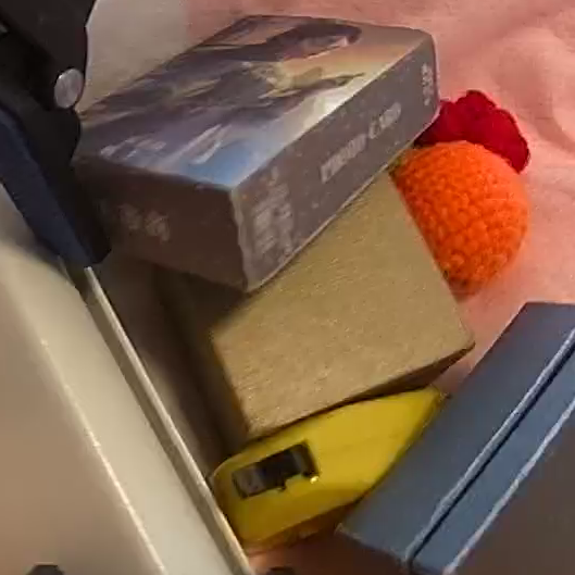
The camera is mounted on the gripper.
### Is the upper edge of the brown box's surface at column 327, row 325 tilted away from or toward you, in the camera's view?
away

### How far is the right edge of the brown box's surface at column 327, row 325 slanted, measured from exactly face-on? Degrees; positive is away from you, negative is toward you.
15

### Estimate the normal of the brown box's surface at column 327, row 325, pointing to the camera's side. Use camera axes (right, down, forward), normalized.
(0.20, -0.36, -0.91)

